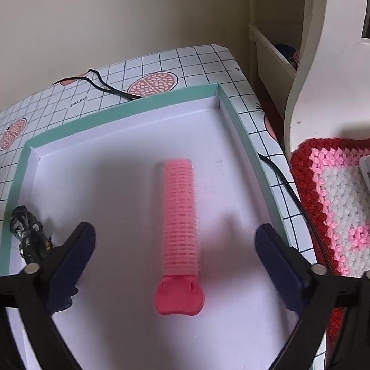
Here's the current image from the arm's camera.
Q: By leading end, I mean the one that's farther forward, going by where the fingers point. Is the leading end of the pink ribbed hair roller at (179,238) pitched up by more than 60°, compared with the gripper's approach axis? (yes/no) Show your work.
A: Ends: upper (178,159); lower (180,315)
Axis, lower to upper (right, down, forward): x=-0.04, y=-0.86, z=0.52
Fingers: x=-0.05, y=-0.35, z=0.94
Result: no
